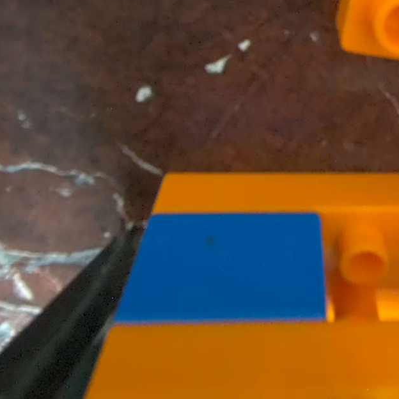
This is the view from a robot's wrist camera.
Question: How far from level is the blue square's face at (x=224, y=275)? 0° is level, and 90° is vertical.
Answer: 85 degrees

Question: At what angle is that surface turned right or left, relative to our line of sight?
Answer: 6 degrees left

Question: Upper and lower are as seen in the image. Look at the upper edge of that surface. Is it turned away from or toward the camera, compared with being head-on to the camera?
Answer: away from the camera

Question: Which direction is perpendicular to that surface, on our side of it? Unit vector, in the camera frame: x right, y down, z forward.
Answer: (-0.11, -0.66, -0.74)

